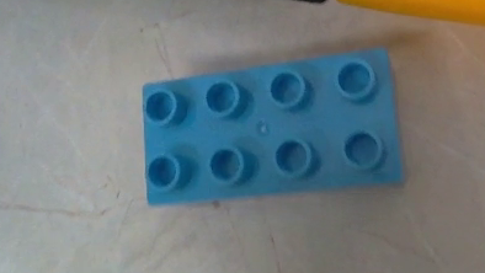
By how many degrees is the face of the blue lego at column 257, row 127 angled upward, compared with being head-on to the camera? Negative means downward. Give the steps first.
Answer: Normal (right, down, forward): x=-0.38, y=-0.13, z=-0.92
Result: 9
